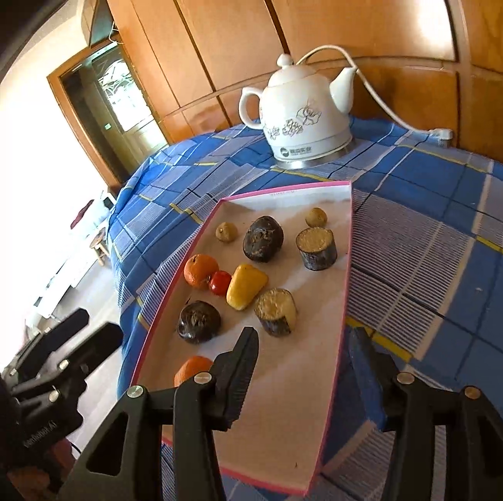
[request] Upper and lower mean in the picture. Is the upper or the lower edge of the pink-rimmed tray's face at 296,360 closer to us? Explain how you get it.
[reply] Normal (right, down, forward): [-0.41, -0.65, -0.64]
Result: the lower edge
